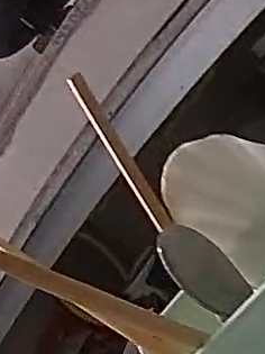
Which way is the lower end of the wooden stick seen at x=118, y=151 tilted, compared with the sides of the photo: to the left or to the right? to the right
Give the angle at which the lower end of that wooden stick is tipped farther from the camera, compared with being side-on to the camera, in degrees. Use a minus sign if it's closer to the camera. -6
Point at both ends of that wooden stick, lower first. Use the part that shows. x=166, y=226 and x=72, y=76
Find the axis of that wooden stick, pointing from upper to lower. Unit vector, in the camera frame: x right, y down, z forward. (0.55, 0.83, -0.06)
